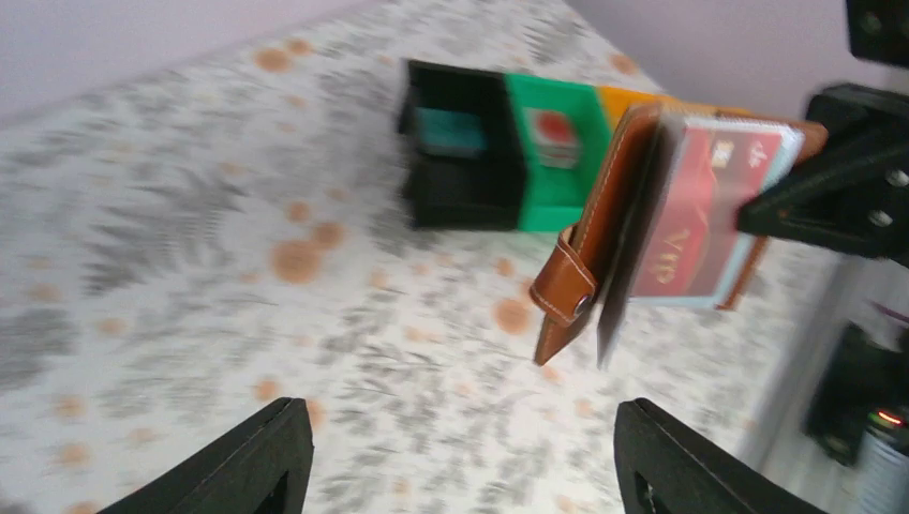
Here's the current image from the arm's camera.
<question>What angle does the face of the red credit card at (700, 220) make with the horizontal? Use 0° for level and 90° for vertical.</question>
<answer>55 degrees.</answer>
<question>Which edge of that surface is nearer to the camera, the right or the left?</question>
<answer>Left.</answer>
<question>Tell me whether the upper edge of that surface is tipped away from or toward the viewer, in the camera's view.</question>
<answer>Toward.</answer>
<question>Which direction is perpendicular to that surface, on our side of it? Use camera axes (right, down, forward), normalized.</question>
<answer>x=0.17, y=0.47, z=-0.87</answer>
